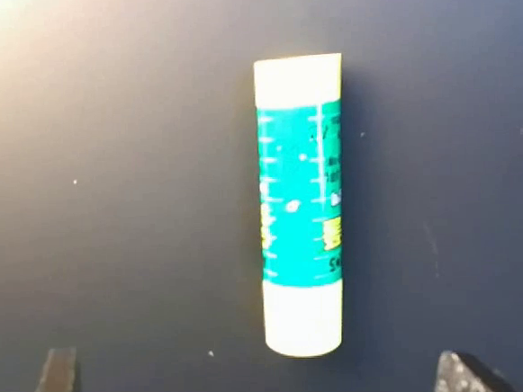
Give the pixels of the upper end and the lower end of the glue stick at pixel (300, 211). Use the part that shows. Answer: (296, 56) and (304, 358)
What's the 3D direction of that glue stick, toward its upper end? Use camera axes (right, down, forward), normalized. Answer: x=-0.06, y=-0.97, z=-0.22
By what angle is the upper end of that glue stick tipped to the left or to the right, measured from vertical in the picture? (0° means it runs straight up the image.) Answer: 1° to the left.
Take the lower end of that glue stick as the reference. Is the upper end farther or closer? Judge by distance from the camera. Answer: Closer.
